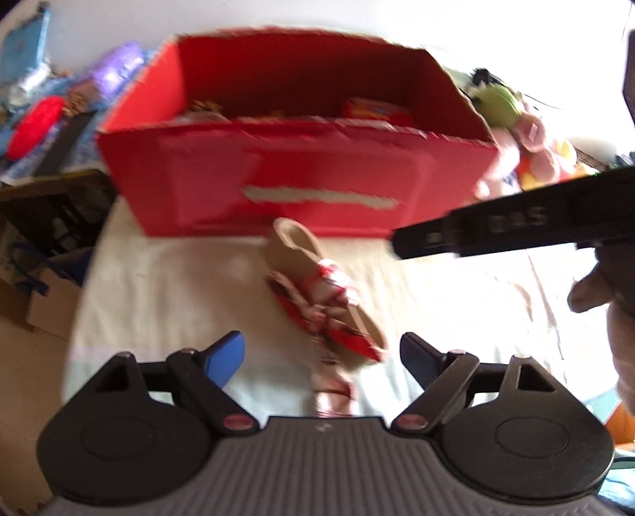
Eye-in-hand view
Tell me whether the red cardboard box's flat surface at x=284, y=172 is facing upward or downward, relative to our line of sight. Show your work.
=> Normal (right, down, forward): [0.05, 0.89, -0.46]
Result: Down.
